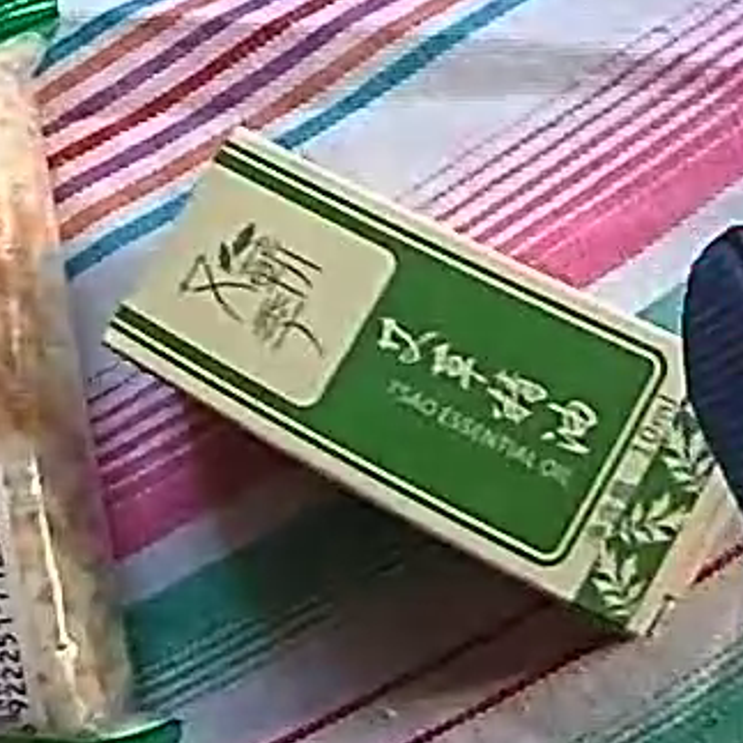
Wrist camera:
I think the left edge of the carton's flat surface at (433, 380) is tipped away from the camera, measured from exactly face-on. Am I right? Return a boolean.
True
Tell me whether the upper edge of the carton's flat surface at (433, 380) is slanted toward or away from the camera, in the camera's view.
Away from the camera
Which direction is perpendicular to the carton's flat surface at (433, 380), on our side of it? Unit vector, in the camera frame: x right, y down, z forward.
(-0.20, -0.18, -0.96)
